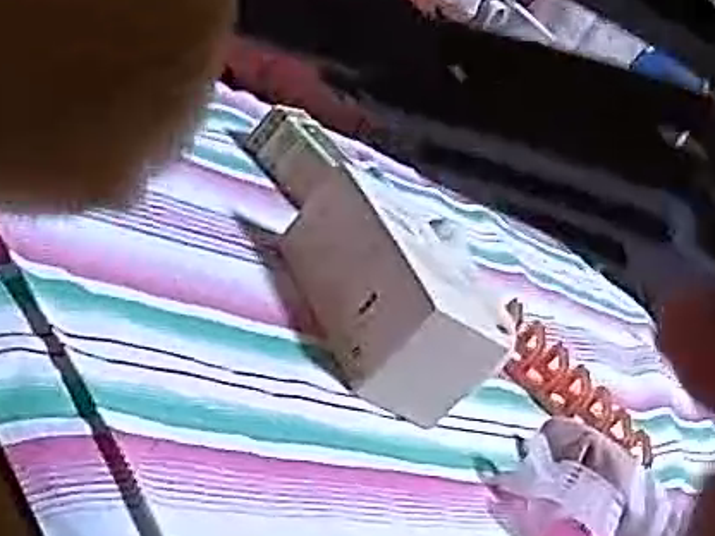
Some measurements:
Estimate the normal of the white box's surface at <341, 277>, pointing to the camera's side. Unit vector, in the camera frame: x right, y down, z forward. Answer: x=-0.67, y=-0.36, z=-0.65
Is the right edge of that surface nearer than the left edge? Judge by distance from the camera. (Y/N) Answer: Y
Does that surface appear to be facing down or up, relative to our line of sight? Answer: Up.
